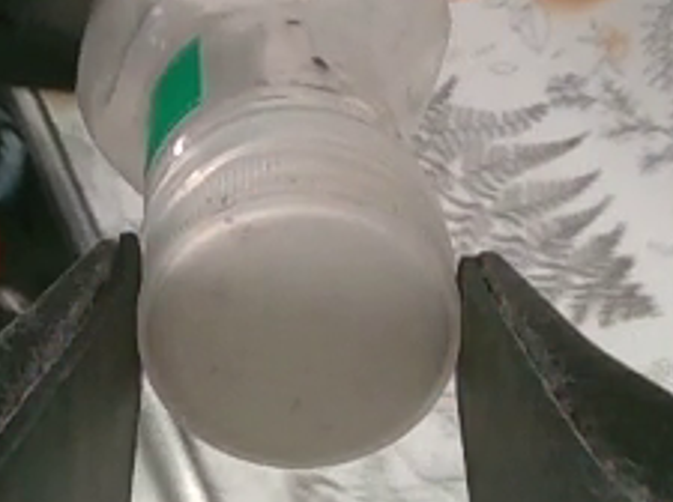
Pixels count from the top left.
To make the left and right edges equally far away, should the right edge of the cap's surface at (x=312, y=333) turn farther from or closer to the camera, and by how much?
0°.

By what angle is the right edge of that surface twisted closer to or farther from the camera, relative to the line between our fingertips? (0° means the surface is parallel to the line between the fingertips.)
1° farther from the camera.

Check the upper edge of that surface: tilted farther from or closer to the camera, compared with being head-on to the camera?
Closer to the camera.

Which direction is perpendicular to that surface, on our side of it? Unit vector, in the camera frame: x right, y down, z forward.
[0.02, 0.51, -0.86]

